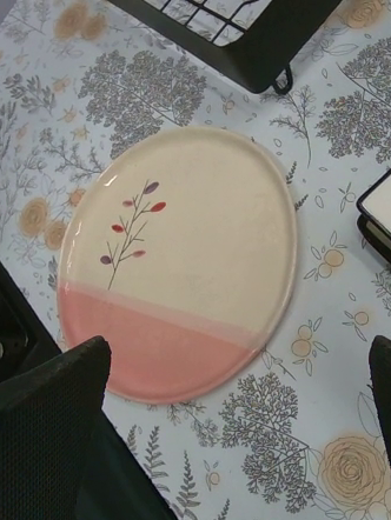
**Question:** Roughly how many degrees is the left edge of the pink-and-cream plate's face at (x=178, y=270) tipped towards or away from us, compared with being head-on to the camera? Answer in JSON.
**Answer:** {"direction": "away", "degrees": 34}

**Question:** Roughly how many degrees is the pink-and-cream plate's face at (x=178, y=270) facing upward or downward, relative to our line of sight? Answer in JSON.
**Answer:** {"direction": "up", "degrees": 21}

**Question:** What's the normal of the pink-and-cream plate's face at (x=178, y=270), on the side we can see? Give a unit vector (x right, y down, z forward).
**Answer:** x=-0.50, y=-0.32, z=-0.80

